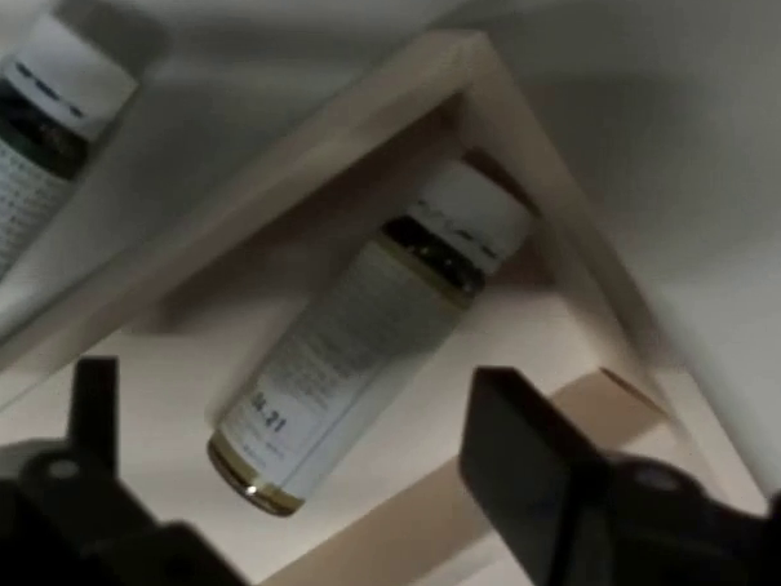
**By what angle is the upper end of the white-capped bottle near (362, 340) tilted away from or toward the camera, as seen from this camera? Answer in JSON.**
{"direction": "toward", "degrees": 8}

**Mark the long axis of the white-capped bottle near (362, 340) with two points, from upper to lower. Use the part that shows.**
(500, 187) and (231, 485)

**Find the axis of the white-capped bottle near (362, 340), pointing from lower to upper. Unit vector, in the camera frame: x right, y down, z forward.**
[0.65, -0.76, -0.08]

